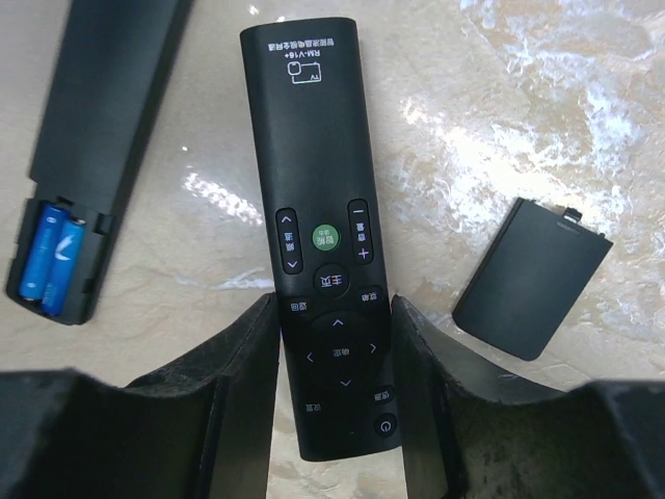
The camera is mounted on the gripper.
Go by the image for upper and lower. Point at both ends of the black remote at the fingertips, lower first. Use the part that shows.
(354, 456) and (299, 20)

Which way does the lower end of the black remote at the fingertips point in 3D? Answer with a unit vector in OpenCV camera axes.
(0.12, 0.99, 0.06)

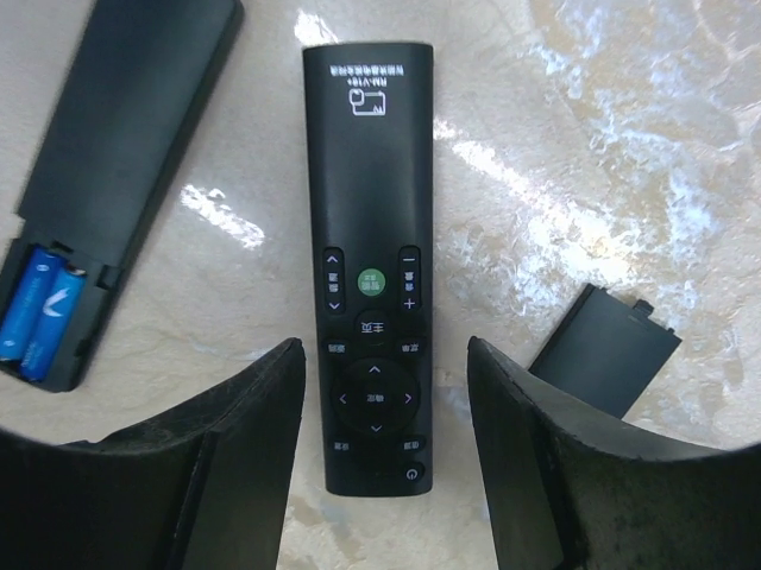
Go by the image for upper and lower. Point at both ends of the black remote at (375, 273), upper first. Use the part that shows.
(369, 43) and (381, 496)

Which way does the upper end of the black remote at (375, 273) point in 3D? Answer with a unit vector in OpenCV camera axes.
(-0.02, -0.98, -0.20)

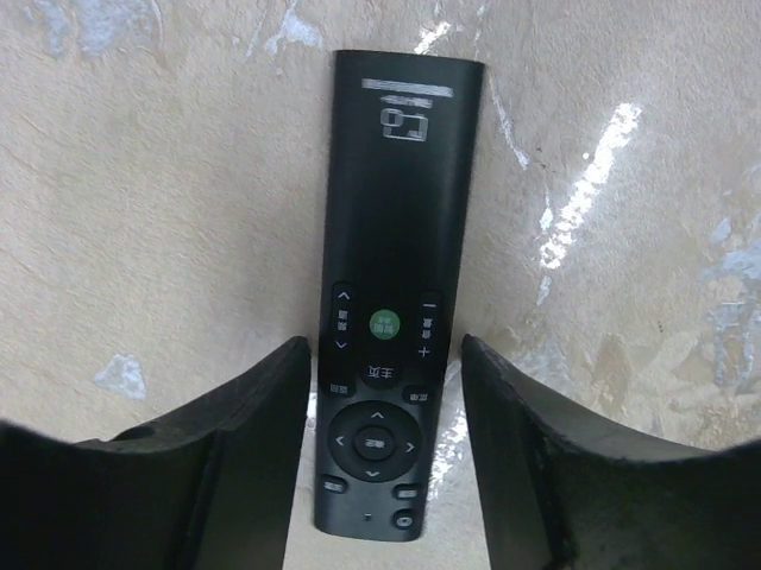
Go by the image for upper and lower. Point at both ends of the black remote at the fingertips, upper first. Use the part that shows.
(418, 54) and (358, 538)

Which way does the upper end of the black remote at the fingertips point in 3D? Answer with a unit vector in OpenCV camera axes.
(0.11, -0.96, -0.24)

